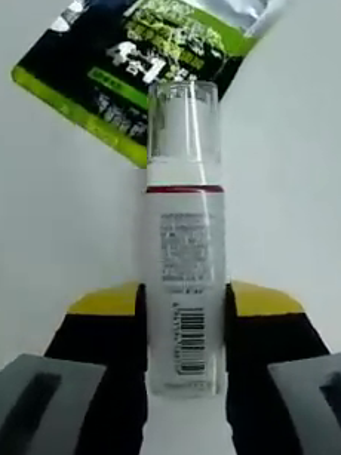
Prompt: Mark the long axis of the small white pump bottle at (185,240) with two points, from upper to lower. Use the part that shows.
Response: (185,80) and (186,398)

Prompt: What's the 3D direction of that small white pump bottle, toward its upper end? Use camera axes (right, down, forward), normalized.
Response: [0.01, -1.00, 0.02]

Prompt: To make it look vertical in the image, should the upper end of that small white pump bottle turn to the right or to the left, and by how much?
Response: 0°

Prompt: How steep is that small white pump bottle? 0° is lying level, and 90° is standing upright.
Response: 2°

